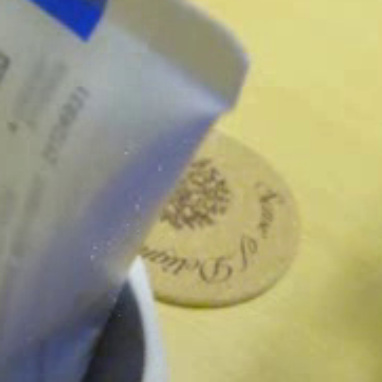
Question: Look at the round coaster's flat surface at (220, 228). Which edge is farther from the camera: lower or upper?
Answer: the upper edge

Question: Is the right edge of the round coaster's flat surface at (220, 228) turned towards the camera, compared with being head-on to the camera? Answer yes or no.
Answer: no

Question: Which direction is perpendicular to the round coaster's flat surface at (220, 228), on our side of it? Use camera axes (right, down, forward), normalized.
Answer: x=0.25, y=-0.59, z=-0.77

